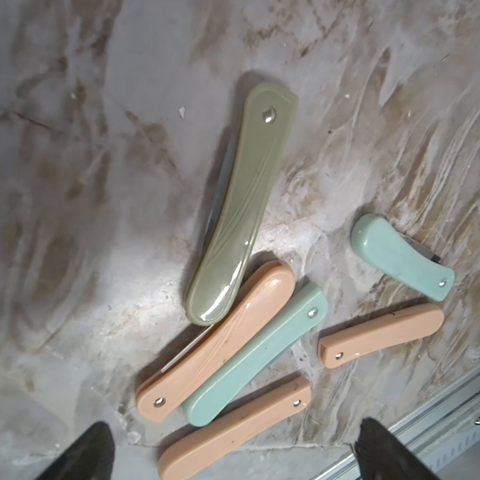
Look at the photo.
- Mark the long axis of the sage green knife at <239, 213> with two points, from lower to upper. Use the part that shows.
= <200, 325> and <282, 87>
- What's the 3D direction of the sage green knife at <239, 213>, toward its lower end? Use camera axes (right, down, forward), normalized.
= (-0.35, 0.93, 0.15)
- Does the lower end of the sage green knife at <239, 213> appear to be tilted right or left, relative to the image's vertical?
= left
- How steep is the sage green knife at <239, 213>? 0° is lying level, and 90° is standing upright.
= 1°
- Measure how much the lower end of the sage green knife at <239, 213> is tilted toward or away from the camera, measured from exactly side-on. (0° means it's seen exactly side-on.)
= 5° away
